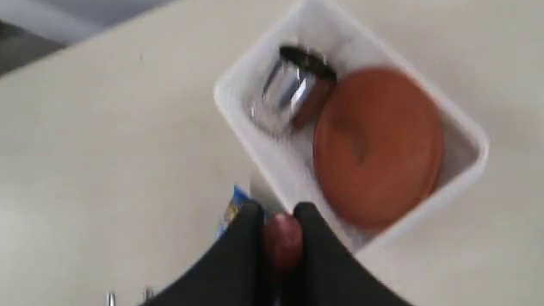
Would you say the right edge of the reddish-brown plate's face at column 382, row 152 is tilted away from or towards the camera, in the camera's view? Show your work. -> Normal (right, down, forward): (-0.71, -0.09, -0.70)
Result: towards the camera
